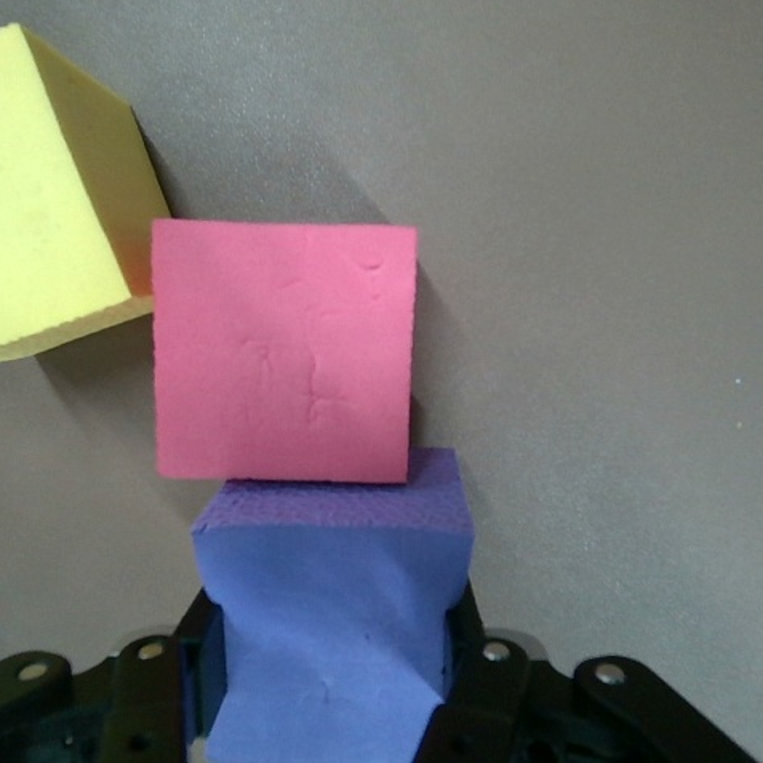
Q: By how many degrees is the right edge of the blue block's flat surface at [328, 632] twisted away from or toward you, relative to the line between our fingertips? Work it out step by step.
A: Normal (right, down, forward): x=-0.01, y=0.17, z=-0.99
Line between the fingertips: x=1.00, y=-0.02, z=0.00
Result: toward by 1°
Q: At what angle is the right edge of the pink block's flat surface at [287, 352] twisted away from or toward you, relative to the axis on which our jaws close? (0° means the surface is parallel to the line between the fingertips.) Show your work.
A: Normal (right, down, forward): x=0.01, y=0.14, z=-0.99
Line between the fingertips: x=1.00, y=-0.02, z=0.00
Result: away by 1°
